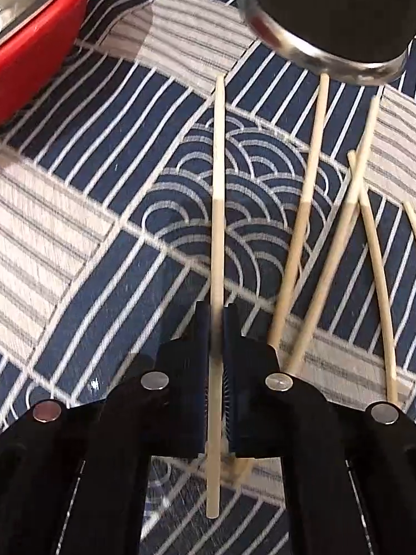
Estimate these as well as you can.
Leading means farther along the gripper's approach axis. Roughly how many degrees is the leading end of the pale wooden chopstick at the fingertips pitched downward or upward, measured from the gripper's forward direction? Upward by 57 deg
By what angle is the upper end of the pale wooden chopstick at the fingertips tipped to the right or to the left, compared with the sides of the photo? To the right by 1 deg
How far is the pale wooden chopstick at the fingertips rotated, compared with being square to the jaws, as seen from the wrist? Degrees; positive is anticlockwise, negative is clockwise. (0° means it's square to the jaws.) -1
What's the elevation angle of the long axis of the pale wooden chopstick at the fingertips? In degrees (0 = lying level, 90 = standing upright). 1 deg
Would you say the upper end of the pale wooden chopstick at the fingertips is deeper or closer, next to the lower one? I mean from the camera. Deeper
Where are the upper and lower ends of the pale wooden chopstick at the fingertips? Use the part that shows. <219, 75> and <212, 518>
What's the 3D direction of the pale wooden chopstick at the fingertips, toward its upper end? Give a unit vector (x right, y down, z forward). x=0.02, y=-0.98, z=0.17
